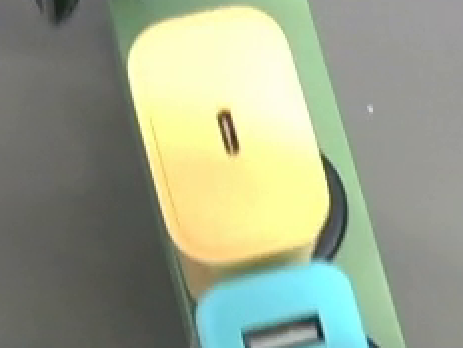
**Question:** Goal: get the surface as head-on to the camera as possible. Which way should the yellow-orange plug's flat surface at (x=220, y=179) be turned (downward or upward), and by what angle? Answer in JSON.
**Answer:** {"turn": "down", "degrees": 22}

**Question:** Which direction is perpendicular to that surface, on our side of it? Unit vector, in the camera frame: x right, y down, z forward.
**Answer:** [0.05, -0.38, -0.92]

